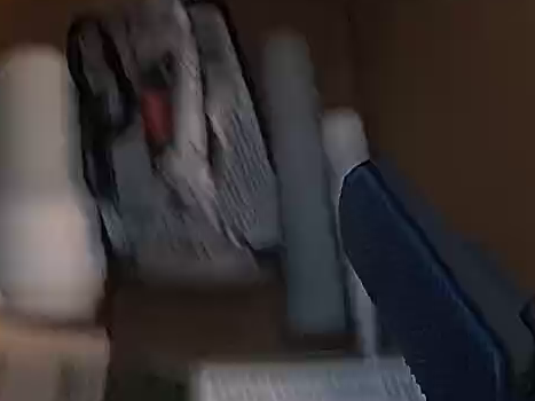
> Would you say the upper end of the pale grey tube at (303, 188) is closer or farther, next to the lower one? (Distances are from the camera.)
Farther.
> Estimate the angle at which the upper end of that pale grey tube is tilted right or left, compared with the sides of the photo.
7° left.
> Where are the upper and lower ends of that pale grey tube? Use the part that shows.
(279, 31) and (319, 345)
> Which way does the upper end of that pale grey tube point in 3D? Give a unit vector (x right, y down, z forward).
x=-0.12, y=-0.96, z=0.24
